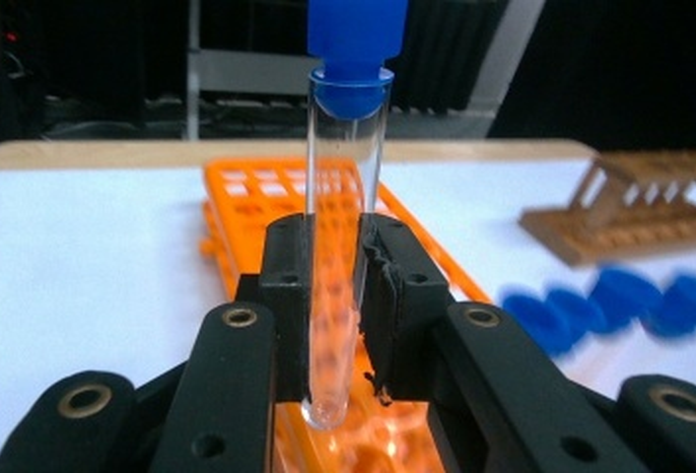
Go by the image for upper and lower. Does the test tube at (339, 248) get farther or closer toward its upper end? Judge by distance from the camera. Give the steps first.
Ends: upper (353, 68); lower (325, 429)
Axis, lower to upper (right, down, forward): (0.08, -0.90, -0.42)
Result: closer
